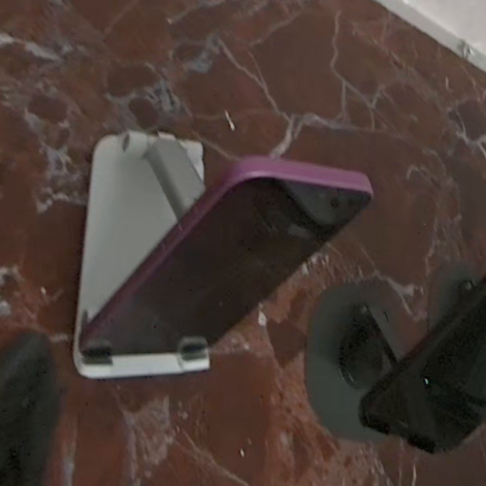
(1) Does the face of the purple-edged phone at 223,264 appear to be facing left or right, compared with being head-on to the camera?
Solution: Right
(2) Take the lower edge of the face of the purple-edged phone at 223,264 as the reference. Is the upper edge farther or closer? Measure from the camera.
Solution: Closer
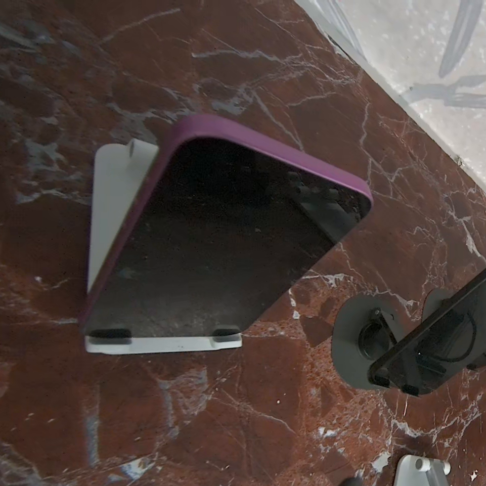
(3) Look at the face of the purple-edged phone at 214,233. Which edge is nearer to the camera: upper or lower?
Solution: The upper edge
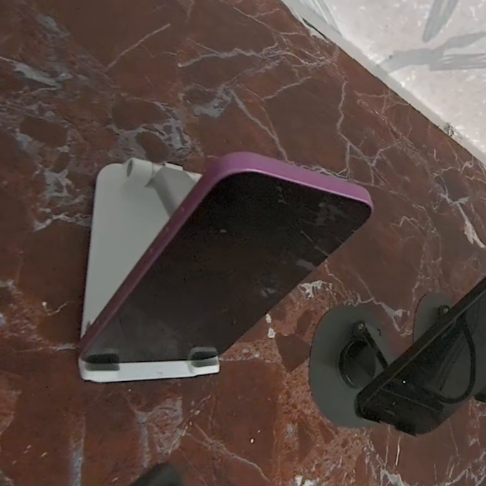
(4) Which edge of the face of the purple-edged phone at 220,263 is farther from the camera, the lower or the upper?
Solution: The lower edge
